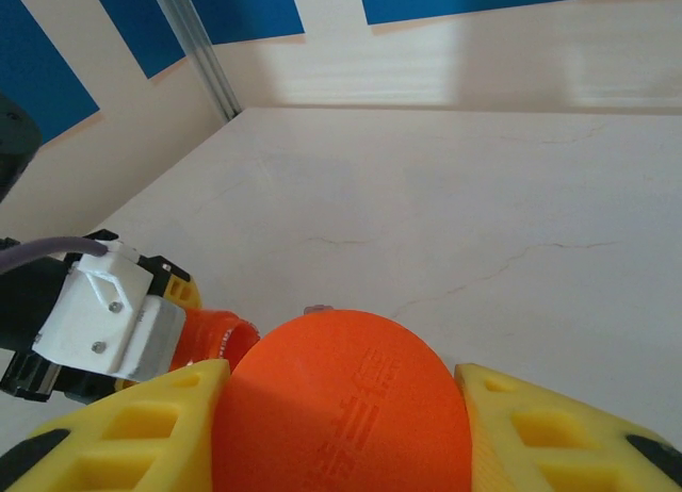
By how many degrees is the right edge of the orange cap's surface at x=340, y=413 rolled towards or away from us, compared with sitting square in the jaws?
away by 2 degrees
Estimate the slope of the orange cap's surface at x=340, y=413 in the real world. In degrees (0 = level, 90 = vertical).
26 degrees
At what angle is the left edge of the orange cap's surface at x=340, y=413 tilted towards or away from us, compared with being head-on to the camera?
towards by 2 degrees
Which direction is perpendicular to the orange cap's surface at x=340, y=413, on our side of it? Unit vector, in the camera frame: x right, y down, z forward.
[0.04, -0.49, -0.87]
